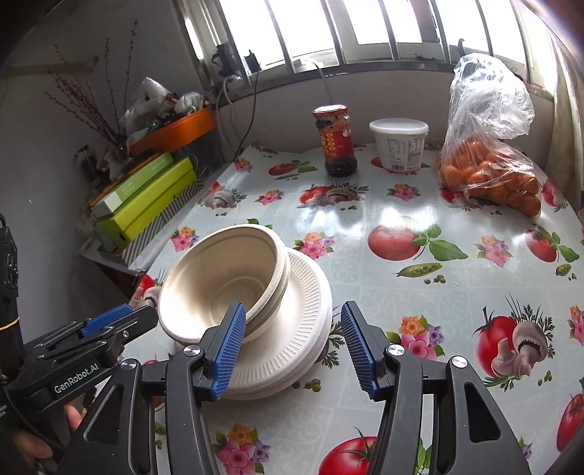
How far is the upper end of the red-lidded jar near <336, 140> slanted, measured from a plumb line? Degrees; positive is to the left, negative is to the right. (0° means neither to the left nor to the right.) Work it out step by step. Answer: Ends: upper <329, 105>; lower <342, 177>
Axis, lower to upper (right, down, forward): x=-0.25, y=-0.74, z=-0.63
Up: x=-0.26, y=-0.74, z=-0.62
Result: -1
